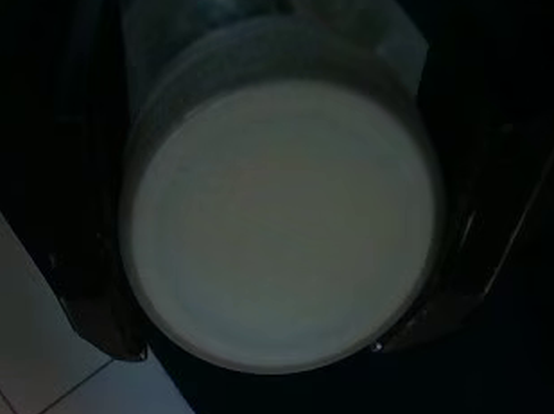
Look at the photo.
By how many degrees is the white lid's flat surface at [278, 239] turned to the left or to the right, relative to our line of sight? 7° to the right
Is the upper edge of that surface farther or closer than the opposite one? closer
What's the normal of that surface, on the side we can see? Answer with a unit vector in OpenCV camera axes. (0.11, 0.41, -0.91)
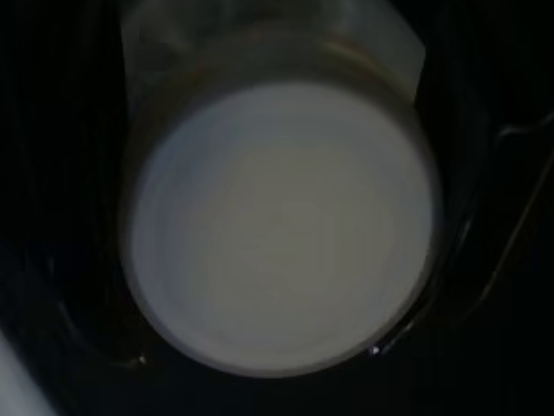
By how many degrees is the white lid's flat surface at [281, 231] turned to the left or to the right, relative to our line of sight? 6° to the right
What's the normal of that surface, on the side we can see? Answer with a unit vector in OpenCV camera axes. (0.10, 0.18, -0.98)
